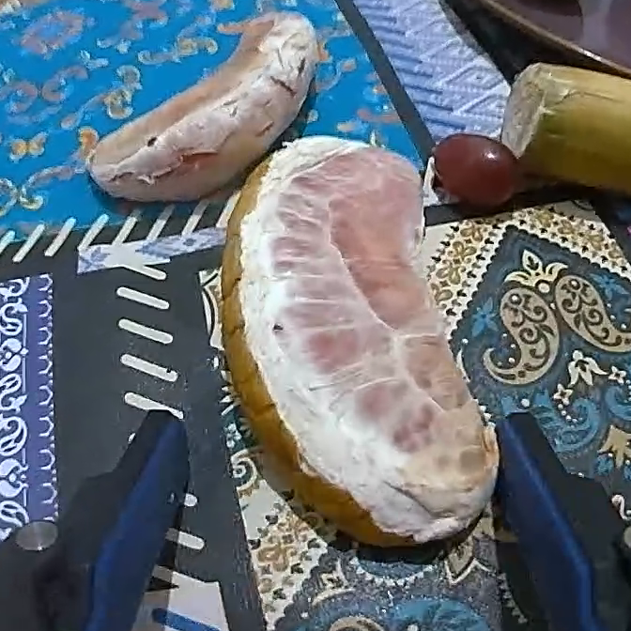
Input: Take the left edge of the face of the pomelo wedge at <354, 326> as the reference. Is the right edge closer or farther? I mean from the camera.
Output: Farther
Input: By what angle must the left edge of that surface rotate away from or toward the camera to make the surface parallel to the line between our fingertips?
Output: Turn it away from the camera by 13 degrees
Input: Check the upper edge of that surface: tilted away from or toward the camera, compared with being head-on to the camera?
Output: Away
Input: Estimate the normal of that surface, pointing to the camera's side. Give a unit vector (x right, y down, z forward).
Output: (0.21, -0.54, -0.81)
